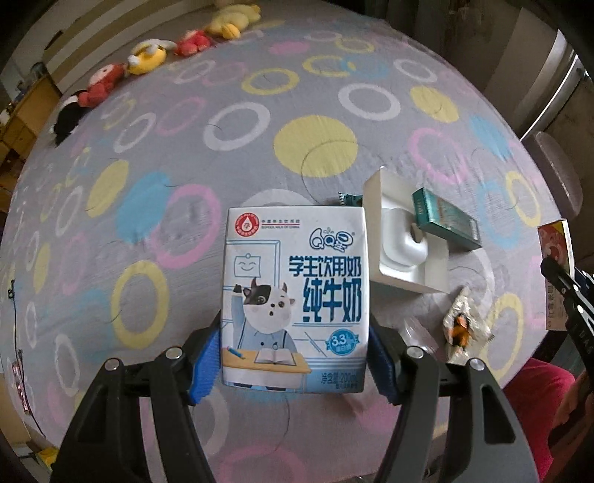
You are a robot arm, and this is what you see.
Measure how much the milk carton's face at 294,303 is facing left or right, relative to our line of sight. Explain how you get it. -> Normal (right, down, forward): (-0.04, -0.23, -0.97)
Result: 3° left
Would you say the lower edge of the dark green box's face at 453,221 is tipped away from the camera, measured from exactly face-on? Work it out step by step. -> Normal (right, down, forward): (0.37, -0.24, -0.90)
Result: no
